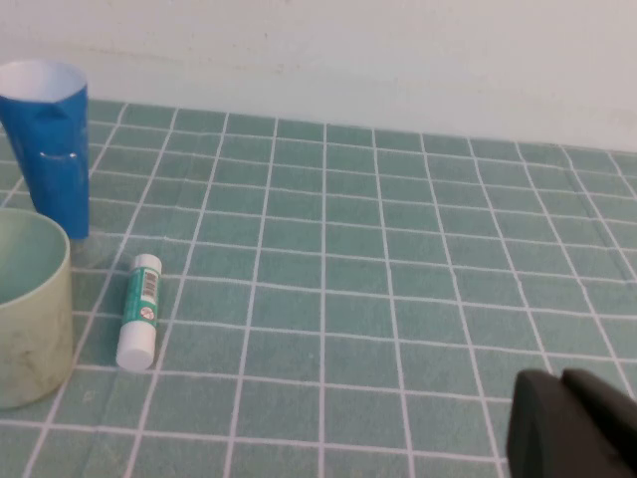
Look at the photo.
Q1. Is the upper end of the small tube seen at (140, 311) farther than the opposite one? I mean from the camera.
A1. yes

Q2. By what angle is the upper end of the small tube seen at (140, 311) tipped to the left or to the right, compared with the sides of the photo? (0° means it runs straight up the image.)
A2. to the right by 7°

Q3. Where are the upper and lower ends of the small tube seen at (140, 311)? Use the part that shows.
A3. (147, 254) and (133, 371)

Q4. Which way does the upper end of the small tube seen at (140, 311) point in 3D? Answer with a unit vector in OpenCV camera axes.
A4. (-0.13, -0.65, 0.75)

